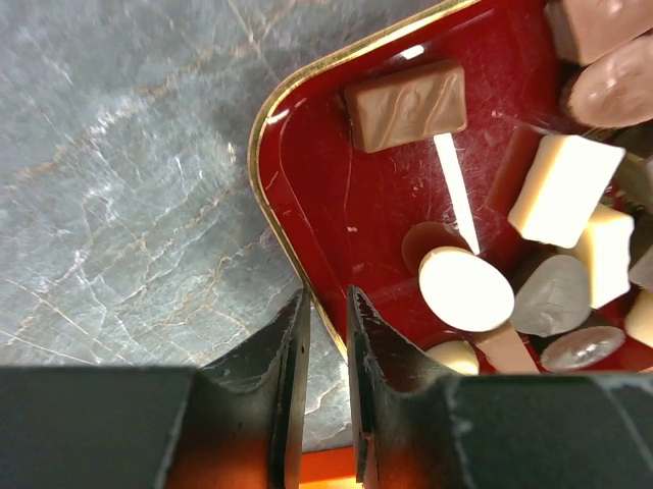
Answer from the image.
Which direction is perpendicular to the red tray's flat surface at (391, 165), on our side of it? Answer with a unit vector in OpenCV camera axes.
(0.06, 0.43, -0.90)
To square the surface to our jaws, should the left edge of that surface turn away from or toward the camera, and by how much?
turn it away from the camera by 4°
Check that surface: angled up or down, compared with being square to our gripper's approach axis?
up
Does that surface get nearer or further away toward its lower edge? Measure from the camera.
further away
